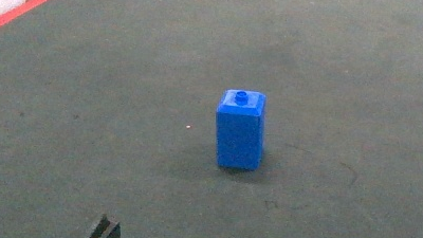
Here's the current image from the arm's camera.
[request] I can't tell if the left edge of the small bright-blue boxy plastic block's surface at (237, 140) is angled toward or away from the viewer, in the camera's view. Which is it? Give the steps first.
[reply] Normal (right, down, forward): (-0.23, 0.51, -0.83)
Result: away from the viewer
